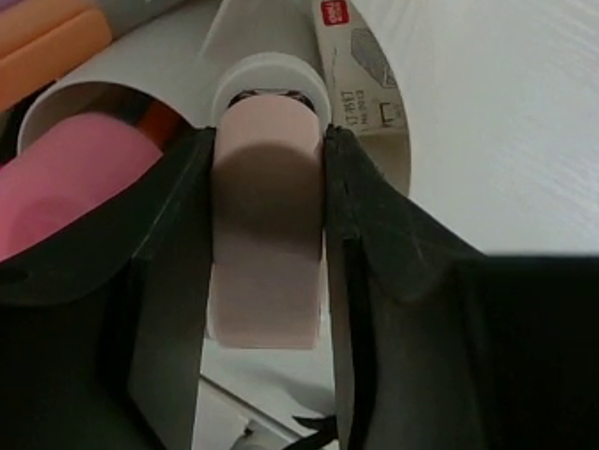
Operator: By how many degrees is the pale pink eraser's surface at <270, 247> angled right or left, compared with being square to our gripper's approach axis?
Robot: 0 degrees
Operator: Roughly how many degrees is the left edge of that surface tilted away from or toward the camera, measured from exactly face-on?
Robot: Away by 2 degrees
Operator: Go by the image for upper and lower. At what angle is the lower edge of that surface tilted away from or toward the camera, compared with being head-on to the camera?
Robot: Away by 28 degrees
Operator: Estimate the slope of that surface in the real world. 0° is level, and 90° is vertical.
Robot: 18 degrees
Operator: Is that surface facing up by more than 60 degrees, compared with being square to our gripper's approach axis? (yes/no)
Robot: No
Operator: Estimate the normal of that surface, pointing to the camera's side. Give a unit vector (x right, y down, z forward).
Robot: x=0.01, y=0.45, z=-0.90
